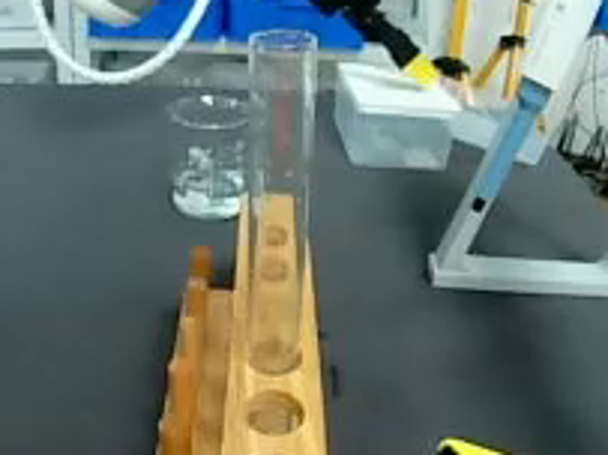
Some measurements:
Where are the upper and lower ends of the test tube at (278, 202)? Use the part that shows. (282, 30) and (272, 373)
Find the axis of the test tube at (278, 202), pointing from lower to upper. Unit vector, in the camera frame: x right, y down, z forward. [0.05, -0.88, -0.48]
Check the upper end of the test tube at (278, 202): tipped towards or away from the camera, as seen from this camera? Towards
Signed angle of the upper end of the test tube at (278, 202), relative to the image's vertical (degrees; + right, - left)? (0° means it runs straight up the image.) 2
